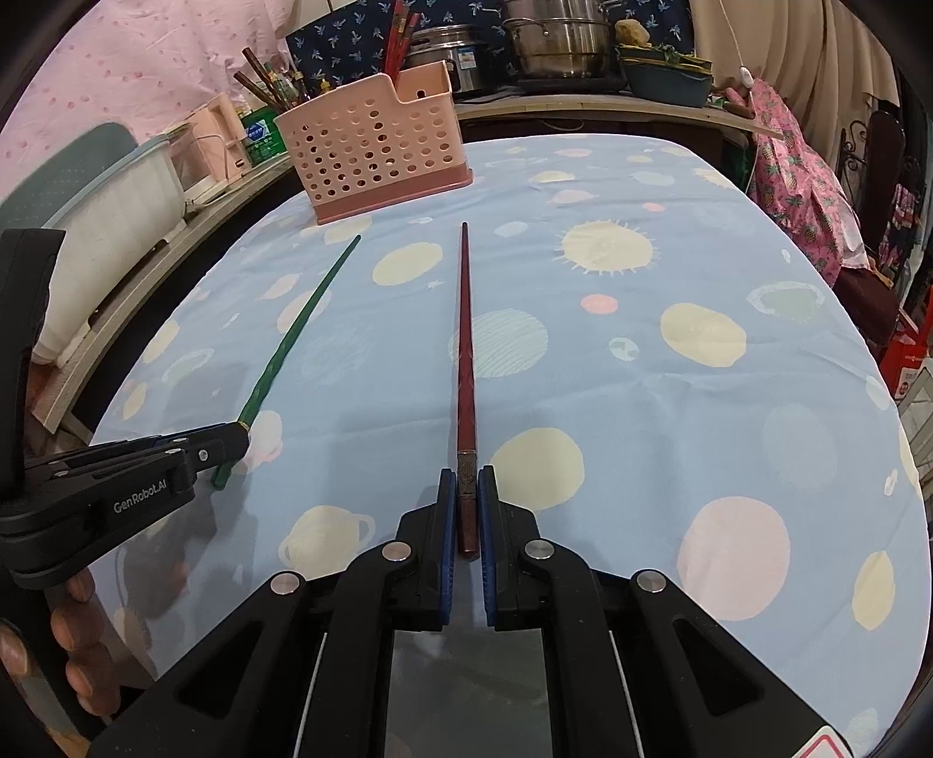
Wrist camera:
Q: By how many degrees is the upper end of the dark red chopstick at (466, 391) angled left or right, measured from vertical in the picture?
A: Left by 1 degree
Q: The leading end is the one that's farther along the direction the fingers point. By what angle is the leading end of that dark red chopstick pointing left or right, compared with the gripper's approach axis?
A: Left by 1 degree
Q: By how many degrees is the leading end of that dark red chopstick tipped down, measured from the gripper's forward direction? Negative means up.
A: -34
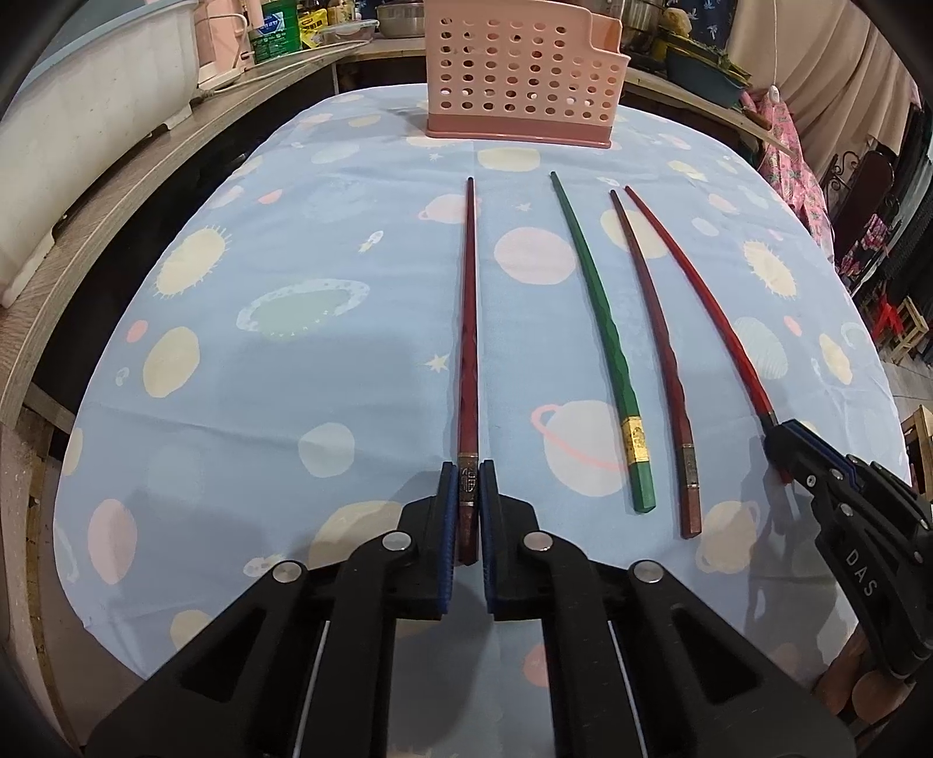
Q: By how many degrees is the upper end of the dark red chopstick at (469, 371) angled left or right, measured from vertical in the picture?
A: 0 degrees
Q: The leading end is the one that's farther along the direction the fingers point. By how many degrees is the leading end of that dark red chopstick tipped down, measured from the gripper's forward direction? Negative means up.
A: -44
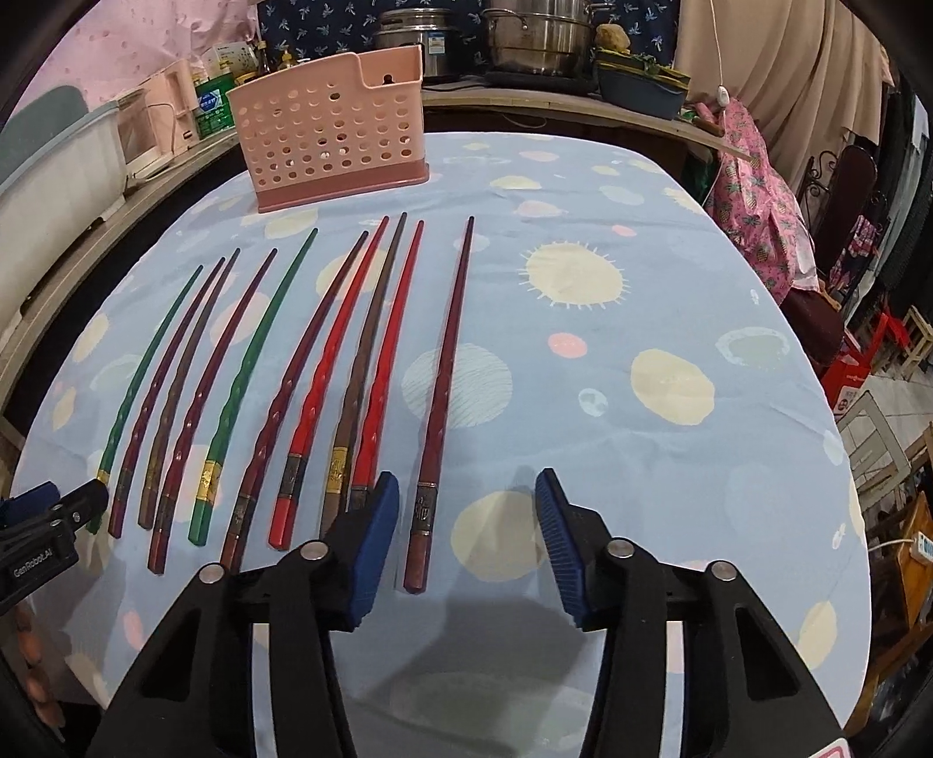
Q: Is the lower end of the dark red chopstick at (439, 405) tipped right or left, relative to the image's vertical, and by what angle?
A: Left by 9 degrees
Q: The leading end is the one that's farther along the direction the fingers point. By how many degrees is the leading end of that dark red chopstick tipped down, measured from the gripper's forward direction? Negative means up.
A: -40
